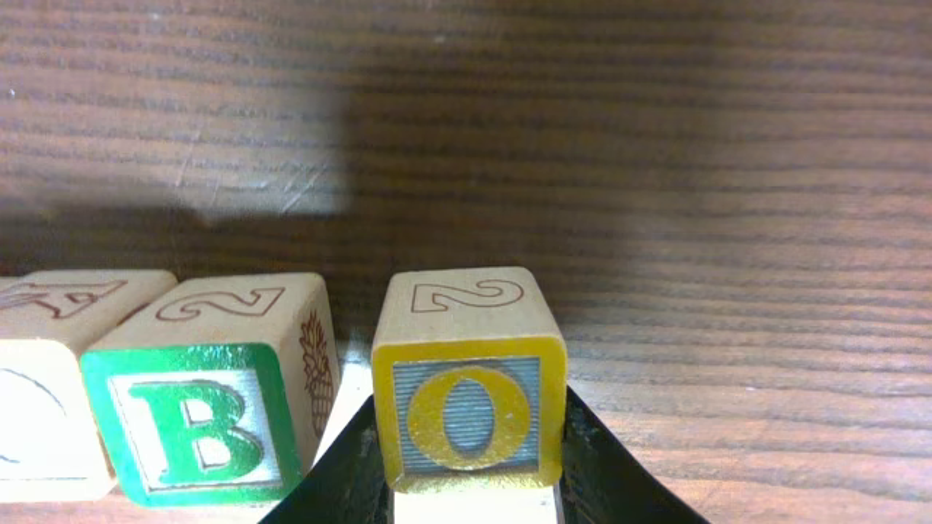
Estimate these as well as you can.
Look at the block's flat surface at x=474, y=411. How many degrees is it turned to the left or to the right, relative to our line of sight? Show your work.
Normal (right, down, forward): [0.05, 0.23, -0.97]
Result: 4° to the right
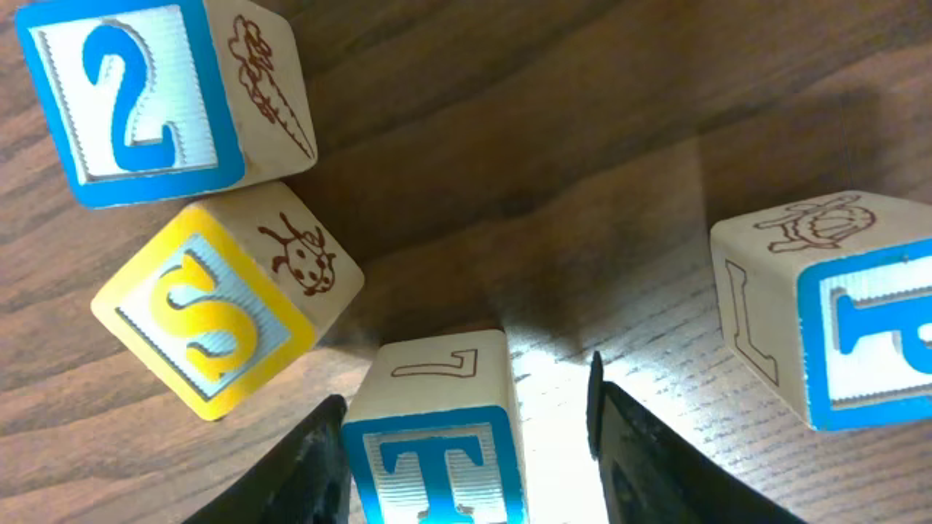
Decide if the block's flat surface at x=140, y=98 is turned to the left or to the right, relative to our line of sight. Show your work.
Normal (right, down, forward): [-0.08, 0.27, -0.96]
Result: To the left
